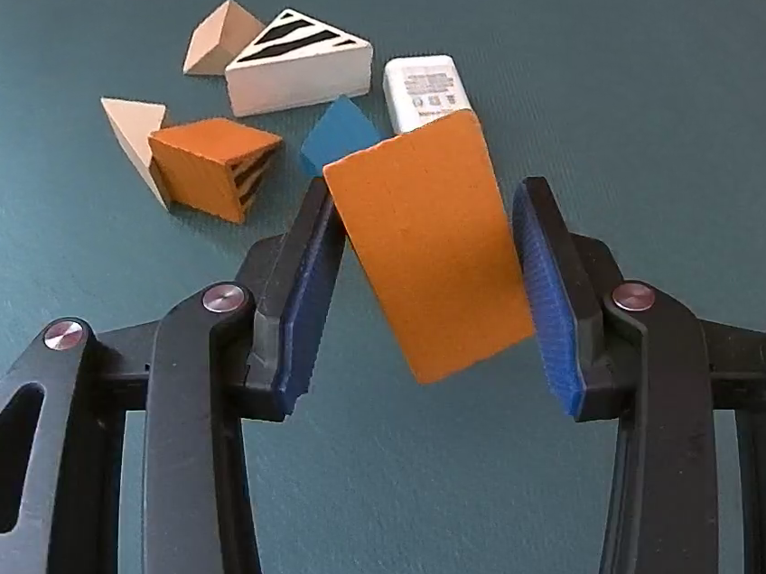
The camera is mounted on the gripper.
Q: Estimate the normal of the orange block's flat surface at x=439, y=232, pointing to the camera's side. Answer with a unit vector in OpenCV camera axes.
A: (0.17, 0.48, -0.86)
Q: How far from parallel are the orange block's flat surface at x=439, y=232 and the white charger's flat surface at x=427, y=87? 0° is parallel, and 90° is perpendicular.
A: 53 degrees
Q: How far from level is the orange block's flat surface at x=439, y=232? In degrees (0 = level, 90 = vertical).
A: 51 degrees
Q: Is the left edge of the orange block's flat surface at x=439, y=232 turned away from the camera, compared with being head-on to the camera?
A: no
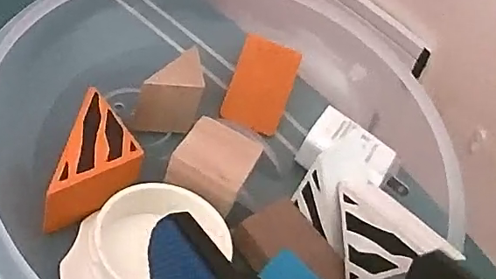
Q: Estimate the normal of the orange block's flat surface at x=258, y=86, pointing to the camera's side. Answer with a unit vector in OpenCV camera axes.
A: (0.08, 0.08, -0.99)
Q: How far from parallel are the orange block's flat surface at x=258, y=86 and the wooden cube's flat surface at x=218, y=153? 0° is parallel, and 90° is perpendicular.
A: 47 degrees
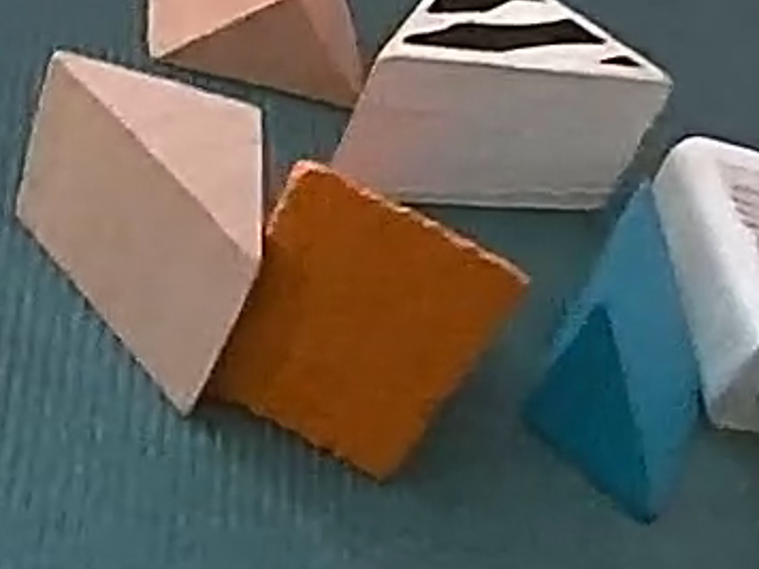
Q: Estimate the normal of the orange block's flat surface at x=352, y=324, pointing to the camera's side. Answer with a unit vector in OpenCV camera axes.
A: (-0.13, 0.65, -0.75)
